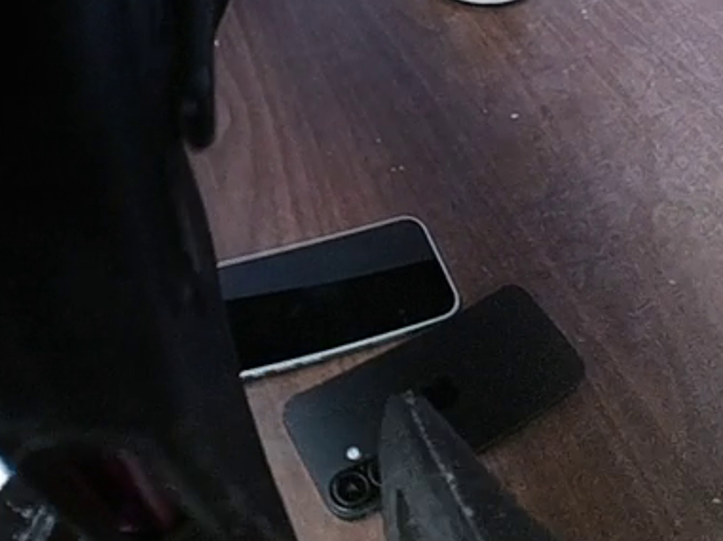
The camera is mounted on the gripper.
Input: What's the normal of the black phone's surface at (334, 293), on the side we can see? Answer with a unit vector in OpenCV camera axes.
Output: [-0.01, -0.54, -0.84]
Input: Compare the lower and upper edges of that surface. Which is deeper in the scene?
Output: Upper.
